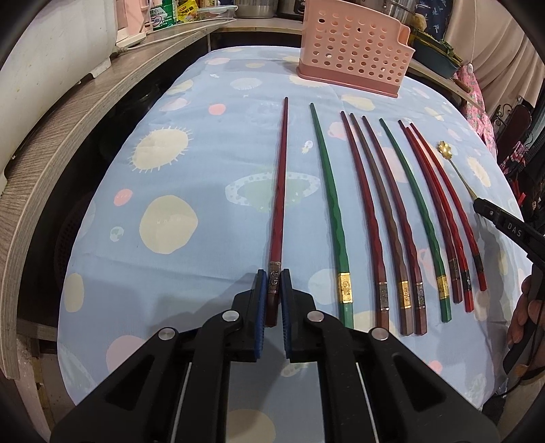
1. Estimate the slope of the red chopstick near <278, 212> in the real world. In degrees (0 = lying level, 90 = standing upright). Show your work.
Ends: lower <270, 327>; upper <285, 97>
Axis, upper to lower (right, down, forward): [-0.07, 0.87, -0.48]
Up: [0.05, -0.47, -0.88]
Result: 1 degree
